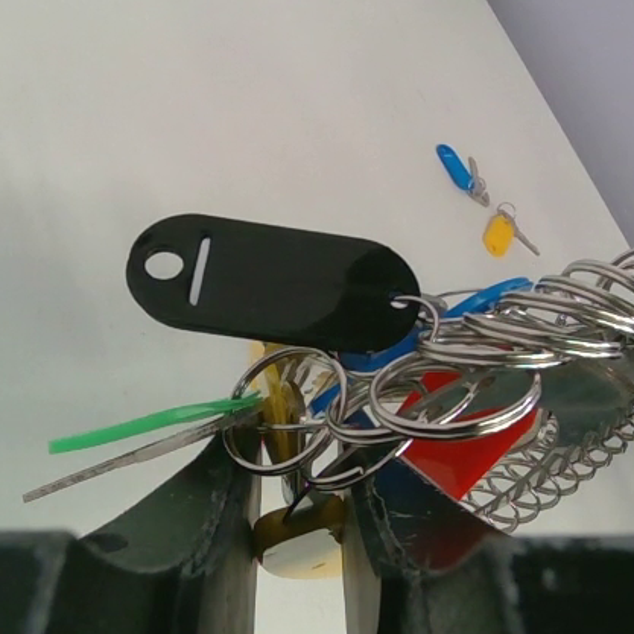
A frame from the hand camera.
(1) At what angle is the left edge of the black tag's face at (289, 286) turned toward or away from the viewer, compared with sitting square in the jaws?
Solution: Toward by 11 deg.
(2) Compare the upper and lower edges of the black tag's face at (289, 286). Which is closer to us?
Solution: Lower.
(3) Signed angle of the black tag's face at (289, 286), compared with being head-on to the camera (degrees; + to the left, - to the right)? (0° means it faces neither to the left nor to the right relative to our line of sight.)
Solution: -11
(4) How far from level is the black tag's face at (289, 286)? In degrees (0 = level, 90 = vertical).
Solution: 26 deg.
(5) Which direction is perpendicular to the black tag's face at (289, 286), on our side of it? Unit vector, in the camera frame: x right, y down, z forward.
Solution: (0.21, -0.31, -0.93)
